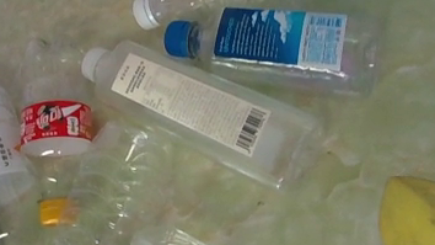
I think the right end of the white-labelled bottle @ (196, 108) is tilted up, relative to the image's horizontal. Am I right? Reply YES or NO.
NO
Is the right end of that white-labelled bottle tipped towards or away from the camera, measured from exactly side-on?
towards
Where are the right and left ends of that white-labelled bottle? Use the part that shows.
(314, 164) and (85, 55)
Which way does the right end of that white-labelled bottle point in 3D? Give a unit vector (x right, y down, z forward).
(0.83, 0.39, -0.39)
